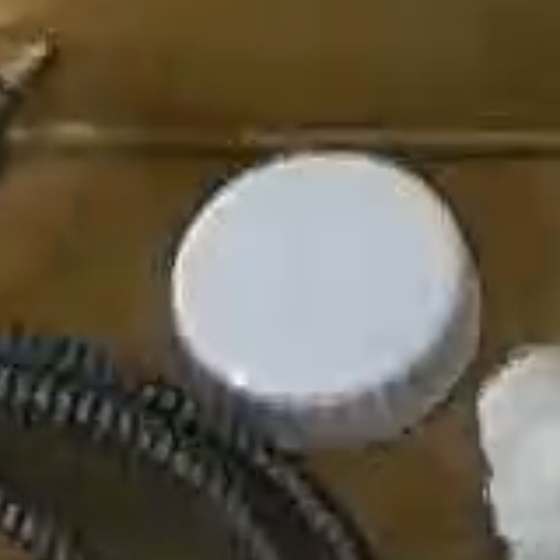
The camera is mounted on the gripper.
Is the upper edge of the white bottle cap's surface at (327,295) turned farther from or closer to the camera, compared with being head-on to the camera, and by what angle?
29° farther.
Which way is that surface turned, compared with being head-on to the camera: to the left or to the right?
Left.
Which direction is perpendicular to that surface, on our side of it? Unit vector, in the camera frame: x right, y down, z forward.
x=-0.17, y=-0.48, z=-0.86
